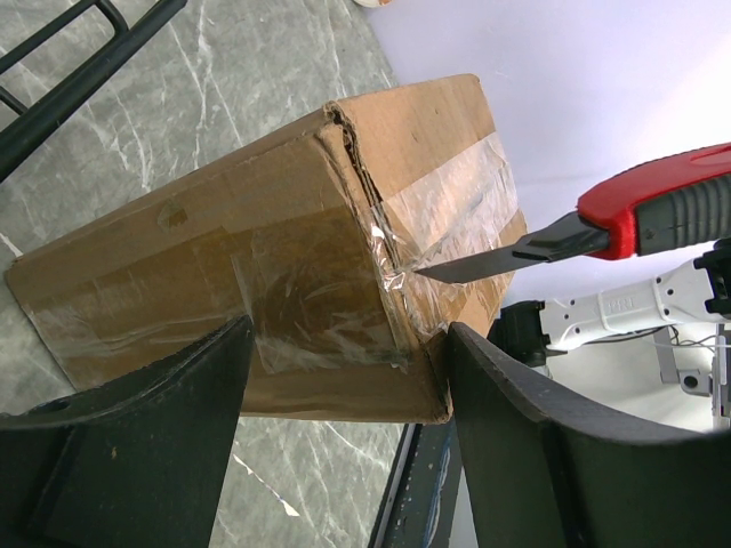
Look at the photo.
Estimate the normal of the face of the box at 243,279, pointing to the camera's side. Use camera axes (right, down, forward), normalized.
[-0.45, 0.38, -0.81]

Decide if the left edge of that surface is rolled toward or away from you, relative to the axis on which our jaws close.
away from me

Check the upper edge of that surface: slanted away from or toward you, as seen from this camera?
toward me

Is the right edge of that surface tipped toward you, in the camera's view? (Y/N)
Y

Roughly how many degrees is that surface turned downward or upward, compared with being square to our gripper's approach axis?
upward by 25 degrees

